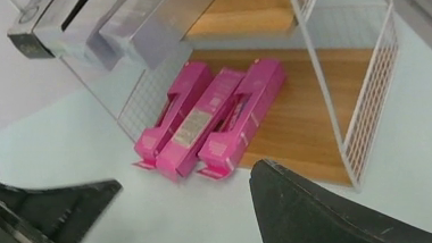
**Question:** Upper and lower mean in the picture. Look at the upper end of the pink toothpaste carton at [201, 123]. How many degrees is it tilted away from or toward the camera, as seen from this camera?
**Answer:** Away by 16°

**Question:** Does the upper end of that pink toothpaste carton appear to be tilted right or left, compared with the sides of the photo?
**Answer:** Right

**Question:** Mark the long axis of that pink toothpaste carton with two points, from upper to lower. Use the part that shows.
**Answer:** [238, 69] and [165, 175]

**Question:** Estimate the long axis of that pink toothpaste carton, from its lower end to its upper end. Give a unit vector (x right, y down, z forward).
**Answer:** (0.53, -0.80, 0.29)

